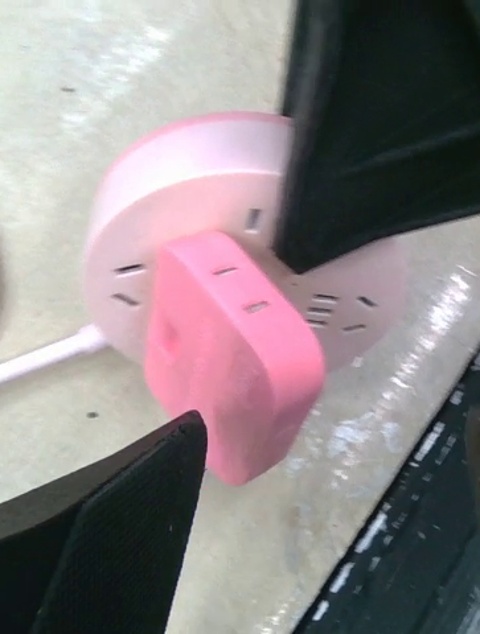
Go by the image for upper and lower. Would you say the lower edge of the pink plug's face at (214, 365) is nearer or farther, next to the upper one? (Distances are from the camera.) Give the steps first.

Normal (right, down, forward): (-0.80, 0.34, -0.50)
Result: Farther

